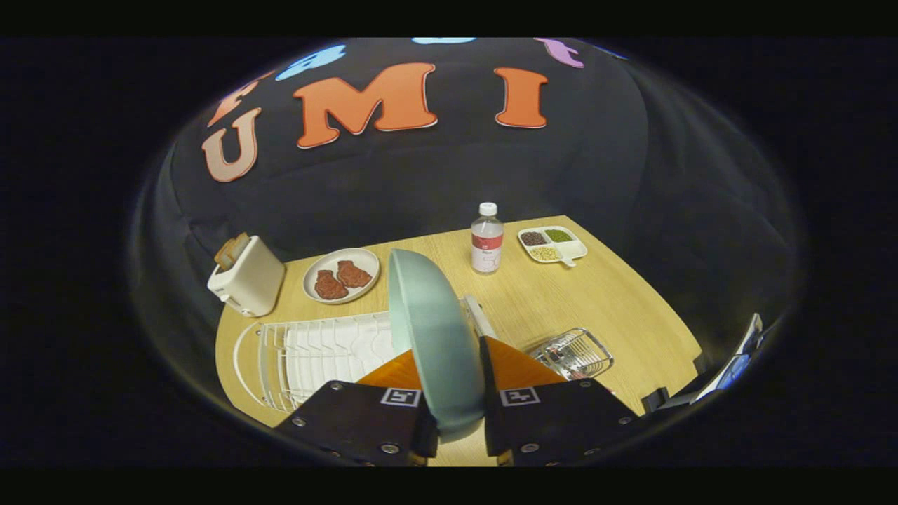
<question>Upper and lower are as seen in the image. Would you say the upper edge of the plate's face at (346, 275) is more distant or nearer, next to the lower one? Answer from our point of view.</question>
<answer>More distant.</answer>
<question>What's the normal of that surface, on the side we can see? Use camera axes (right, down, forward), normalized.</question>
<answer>[-0.05, -0.76, -0.65]</answer>
